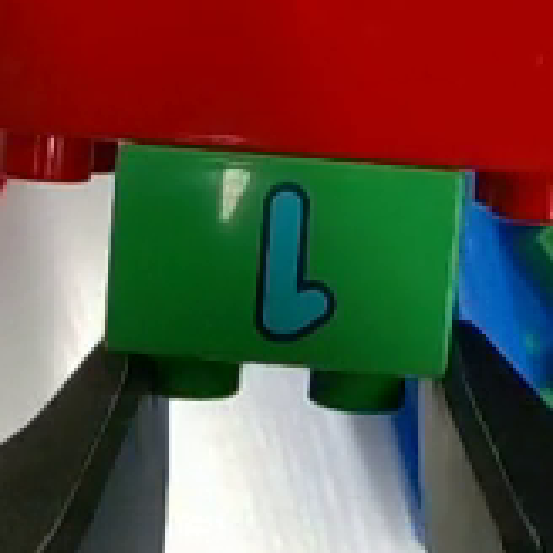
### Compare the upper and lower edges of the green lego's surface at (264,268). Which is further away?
the lower edge

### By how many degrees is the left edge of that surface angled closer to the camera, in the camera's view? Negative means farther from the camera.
-2

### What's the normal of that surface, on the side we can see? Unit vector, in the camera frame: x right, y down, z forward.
x=-0.03, y=0.15, z=-0.99

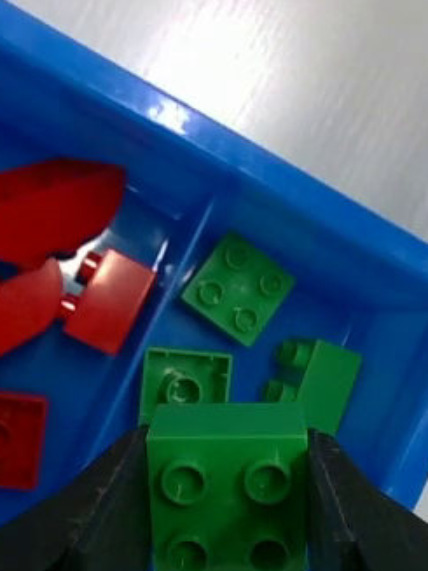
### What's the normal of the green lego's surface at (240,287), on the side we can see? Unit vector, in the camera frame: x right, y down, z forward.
x=0.20, y=0.07, z=-0.98

